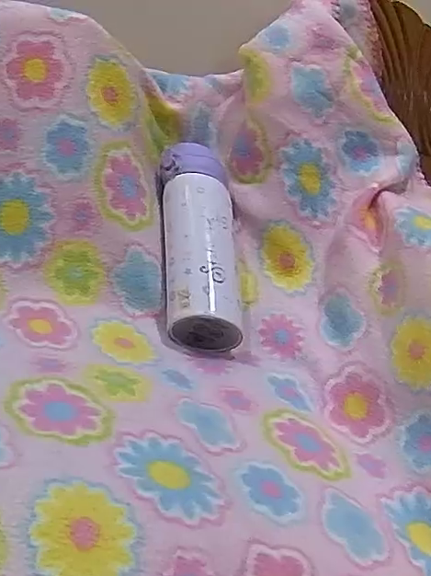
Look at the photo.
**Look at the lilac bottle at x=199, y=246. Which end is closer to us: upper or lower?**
the lower end

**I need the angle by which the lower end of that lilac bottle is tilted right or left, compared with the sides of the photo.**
right by 5 degrees

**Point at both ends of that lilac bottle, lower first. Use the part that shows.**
x=204, y=351 and x=187, y=143

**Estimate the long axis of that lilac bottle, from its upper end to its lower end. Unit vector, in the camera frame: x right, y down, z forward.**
x=0.01, y=0.85, z=-0.52

